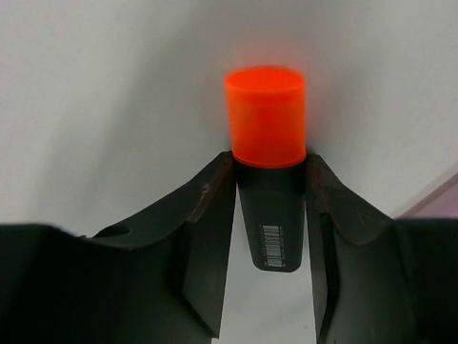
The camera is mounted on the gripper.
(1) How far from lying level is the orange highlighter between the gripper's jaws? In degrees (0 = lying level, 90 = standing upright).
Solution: 0 deg.
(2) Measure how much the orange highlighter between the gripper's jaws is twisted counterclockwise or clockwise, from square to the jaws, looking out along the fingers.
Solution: 3 deg counterclockwise.
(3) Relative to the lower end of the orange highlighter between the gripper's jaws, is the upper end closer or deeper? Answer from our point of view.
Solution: Closer.
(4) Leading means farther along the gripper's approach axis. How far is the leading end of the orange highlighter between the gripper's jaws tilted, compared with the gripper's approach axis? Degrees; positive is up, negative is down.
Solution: 74
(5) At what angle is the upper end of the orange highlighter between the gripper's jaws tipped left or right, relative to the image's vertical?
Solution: 6 deg left.
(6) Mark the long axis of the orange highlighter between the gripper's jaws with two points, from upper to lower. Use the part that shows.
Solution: 259,66 and 282,272
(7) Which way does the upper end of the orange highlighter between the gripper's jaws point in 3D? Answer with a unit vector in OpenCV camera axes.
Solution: x=-0.15, y=-0.73, z=-0.66
